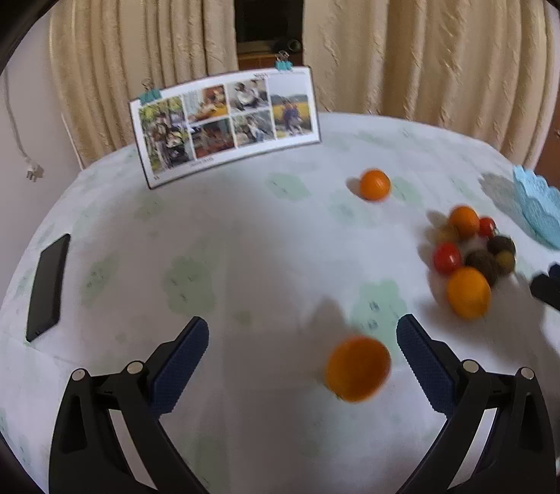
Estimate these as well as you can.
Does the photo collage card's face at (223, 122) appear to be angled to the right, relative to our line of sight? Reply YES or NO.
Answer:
YES
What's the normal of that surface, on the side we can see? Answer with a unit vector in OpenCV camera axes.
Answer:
(0.37, 0.40, -0.83)
